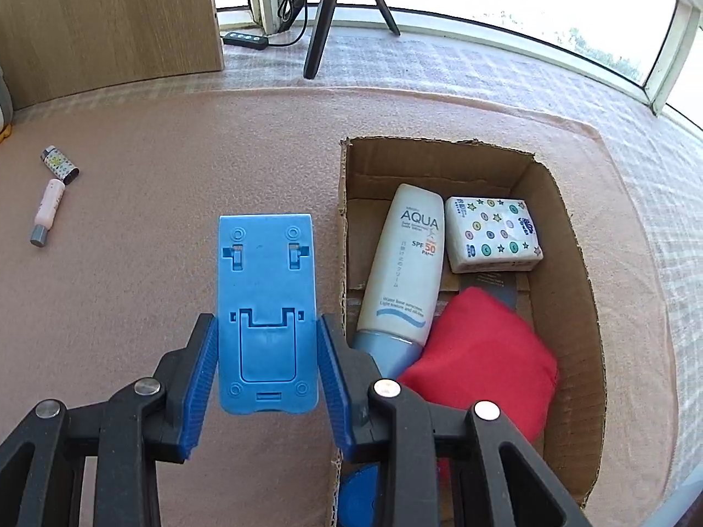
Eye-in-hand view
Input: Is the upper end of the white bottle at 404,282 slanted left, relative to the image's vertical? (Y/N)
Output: N
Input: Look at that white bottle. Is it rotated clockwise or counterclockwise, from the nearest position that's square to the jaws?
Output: clockwise
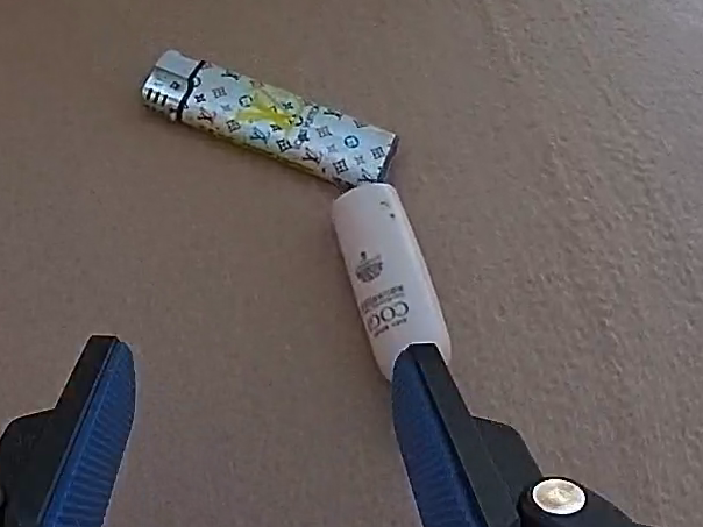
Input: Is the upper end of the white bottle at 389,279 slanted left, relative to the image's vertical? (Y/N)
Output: Y
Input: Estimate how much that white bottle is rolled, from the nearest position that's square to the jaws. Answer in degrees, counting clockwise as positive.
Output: -18
